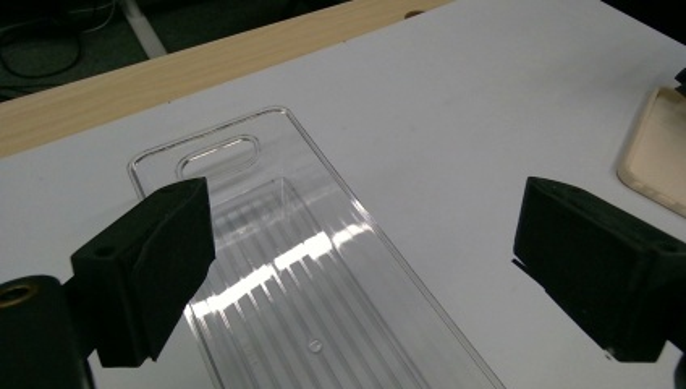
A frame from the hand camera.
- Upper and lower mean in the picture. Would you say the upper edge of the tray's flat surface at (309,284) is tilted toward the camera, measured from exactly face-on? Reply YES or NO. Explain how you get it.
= Normal (right, down, forward): [0.10, -0.56, -0.82]
Result: NO
